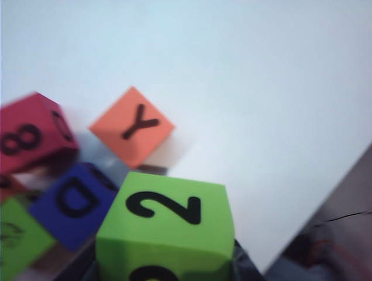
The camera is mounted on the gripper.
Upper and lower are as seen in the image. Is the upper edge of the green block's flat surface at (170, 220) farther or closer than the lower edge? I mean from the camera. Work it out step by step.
Normal (right, down, forward): x=0.18, y=-0.93, z=-0.31
Result: farther
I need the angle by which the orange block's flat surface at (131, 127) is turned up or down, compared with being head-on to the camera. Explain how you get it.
Normal (right, down, forward): x=0.12, y=-0.08, z=-0.99
Result: up by 7°
